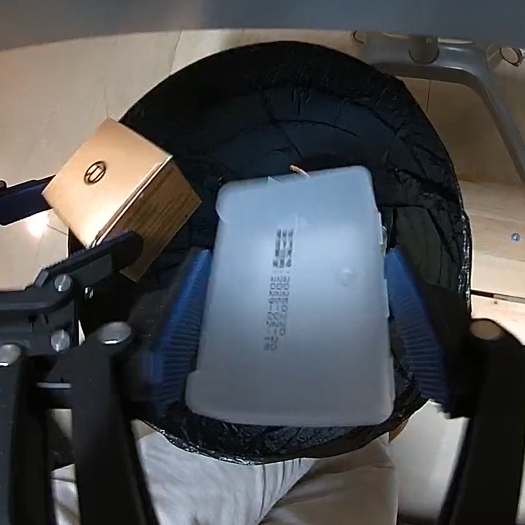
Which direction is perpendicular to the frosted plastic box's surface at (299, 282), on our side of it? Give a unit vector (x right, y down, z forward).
(-0.25, -0.28, -0.92)
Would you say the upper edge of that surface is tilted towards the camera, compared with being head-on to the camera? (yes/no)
no
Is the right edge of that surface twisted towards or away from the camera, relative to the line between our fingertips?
towards the camera
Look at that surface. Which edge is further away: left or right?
the left edge
